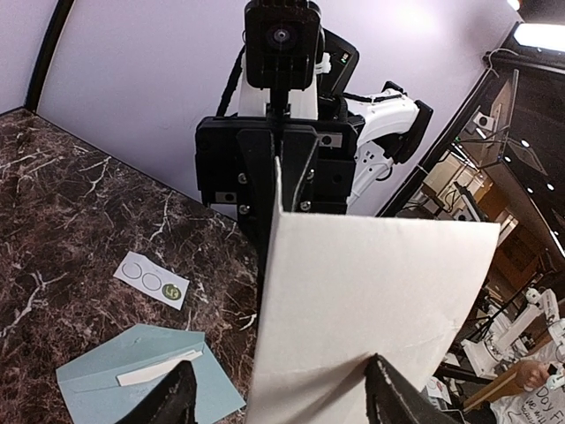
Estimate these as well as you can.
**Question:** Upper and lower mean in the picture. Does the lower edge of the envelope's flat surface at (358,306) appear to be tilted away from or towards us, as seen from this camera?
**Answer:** away from us

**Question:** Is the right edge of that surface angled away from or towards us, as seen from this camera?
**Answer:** away from us

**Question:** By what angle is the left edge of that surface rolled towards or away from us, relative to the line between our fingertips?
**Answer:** towards us by 9 deg

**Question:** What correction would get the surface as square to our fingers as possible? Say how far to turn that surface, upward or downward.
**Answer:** turn it downward by 7 deg

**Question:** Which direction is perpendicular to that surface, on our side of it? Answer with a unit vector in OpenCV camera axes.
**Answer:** (0.18, 0.28, -0.94)

